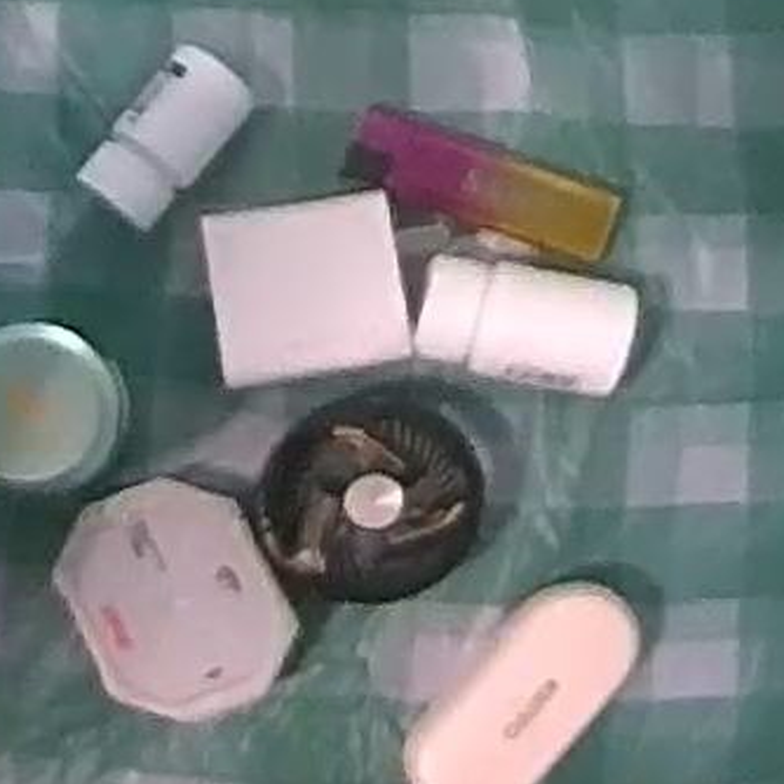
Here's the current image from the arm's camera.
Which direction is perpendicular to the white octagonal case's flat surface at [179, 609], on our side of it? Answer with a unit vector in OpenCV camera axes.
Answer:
(0.09, -0.03, -1.00)
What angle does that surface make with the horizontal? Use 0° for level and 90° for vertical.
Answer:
1 deg
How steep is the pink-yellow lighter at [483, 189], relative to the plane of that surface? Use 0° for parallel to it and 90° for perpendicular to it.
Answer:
0 deg
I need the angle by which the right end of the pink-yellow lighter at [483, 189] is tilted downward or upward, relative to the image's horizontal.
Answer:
20 deg downward
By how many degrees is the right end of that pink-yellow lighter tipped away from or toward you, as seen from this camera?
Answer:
5 deg away from me
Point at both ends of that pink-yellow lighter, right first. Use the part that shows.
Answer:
[617, 235] and [351, 139]
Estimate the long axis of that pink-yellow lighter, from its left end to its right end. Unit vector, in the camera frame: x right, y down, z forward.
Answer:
(0.92, 0.37, 0.08)
